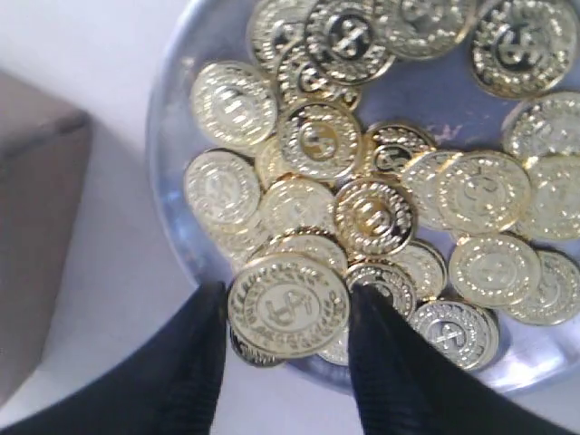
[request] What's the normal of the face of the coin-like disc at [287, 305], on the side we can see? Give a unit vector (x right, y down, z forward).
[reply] x=0.03, y=0.36, z=-0.93
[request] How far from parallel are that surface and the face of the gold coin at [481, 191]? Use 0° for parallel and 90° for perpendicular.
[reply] 17 degrees
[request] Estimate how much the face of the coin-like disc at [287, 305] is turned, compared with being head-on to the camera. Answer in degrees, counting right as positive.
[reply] 2
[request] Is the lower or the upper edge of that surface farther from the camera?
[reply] lower
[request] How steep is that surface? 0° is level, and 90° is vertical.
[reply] 18 degrees
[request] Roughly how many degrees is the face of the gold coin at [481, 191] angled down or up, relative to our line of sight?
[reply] 21 degrees down
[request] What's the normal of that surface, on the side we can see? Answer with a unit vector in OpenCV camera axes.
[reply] x=-0.25, y=0.40, z=-0.88
